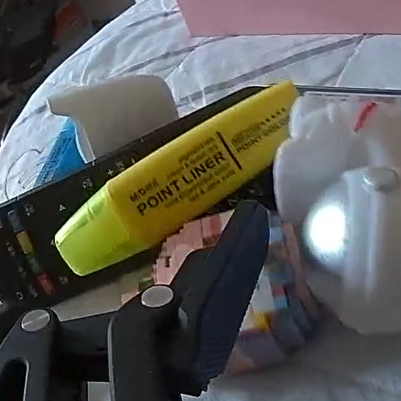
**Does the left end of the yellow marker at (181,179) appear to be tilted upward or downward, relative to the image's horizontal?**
Downward

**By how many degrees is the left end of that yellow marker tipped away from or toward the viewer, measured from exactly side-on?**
3° away from the viewer

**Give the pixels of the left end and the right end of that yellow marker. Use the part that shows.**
(66,263) and (301,97)

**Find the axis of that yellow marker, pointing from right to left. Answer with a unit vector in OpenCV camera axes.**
x=-0.82, y=0.58, z=0.04

